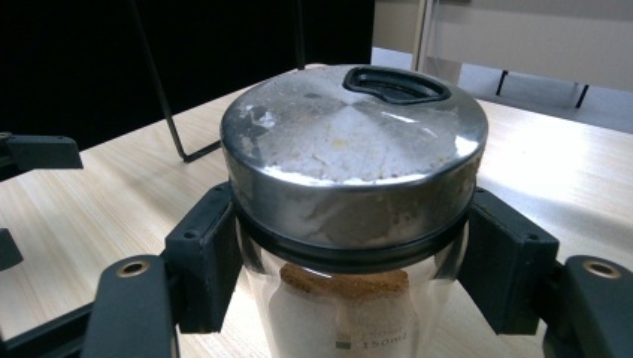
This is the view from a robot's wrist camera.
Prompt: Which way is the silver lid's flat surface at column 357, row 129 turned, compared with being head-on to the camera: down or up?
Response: Up

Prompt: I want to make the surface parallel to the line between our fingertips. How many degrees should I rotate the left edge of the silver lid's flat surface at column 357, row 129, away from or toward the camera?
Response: Turn it toward the camera by 2°

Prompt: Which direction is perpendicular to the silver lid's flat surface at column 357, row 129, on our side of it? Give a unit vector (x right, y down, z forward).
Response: [-0.02, -0.75, -0.66]

